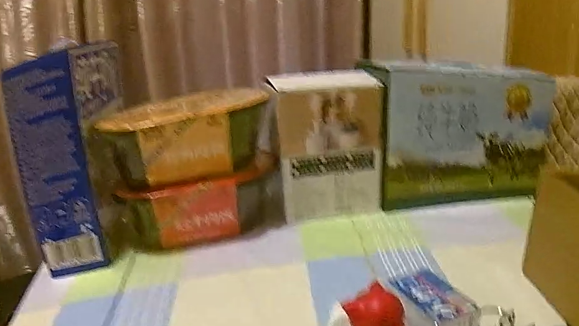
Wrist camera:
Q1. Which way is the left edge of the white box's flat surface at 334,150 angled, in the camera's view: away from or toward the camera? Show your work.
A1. Normal (right, down, forward): [0.20, 0.27, -0.94]
Result: Toward.

